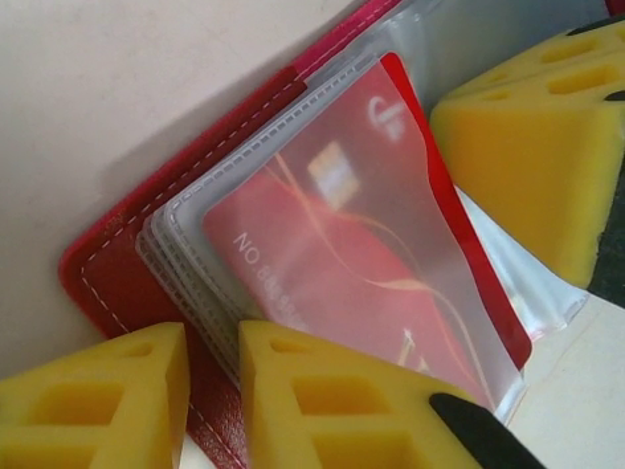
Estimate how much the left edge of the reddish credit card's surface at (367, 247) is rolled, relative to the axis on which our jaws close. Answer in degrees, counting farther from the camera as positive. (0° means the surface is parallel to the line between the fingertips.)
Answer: -27
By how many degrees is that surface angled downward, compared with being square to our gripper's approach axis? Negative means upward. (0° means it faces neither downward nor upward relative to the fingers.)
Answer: -25
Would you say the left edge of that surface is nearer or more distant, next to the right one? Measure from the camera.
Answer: Nearer
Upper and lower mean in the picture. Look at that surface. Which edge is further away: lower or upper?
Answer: Lower
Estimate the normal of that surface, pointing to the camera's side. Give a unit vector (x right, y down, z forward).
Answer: x=0.61, y=0.14, z=-0.78
